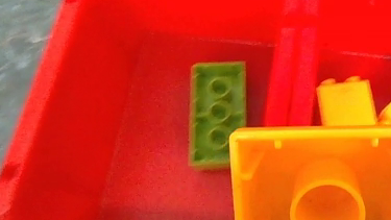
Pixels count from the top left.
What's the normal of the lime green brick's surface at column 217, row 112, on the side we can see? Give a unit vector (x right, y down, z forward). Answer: [-0.21, -0.31, -0.93]
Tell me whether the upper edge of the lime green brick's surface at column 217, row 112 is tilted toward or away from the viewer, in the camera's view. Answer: Away
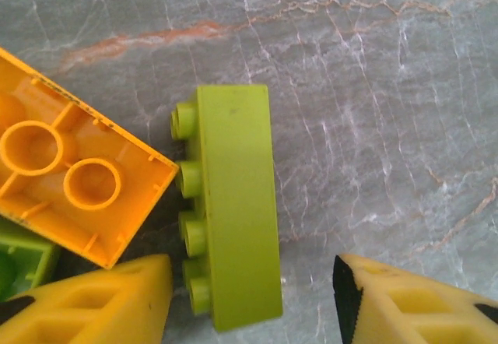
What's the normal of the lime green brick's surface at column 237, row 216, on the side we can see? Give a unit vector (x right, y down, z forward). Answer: [0.27, 0.08, -0.96]
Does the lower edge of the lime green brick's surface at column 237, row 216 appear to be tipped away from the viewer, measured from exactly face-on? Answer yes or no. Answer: Yes
